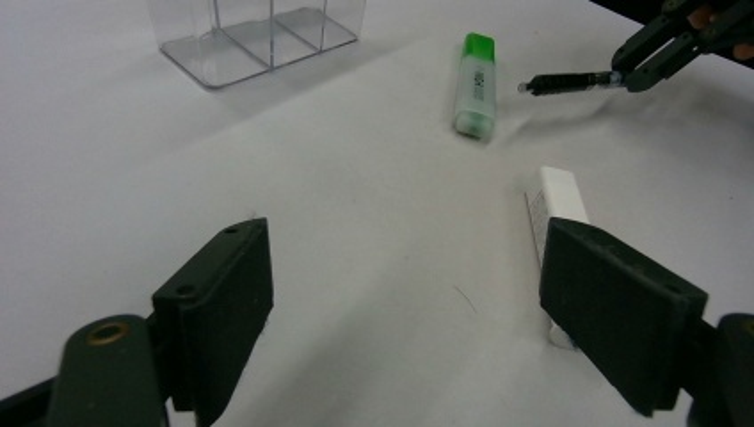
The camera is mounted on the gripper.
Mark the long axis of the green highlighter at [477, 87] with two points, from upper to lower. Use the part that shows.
[479, 32] and [474, 138]

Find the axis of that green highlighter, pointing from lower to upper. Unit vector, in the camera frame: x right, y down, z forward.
x=0.19, y=-0.74, z=0.65

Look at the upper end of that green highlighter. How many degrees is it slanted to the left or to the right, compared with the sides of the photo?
3 degrees to the right

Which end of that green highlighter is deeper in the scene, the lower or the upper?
the upper end

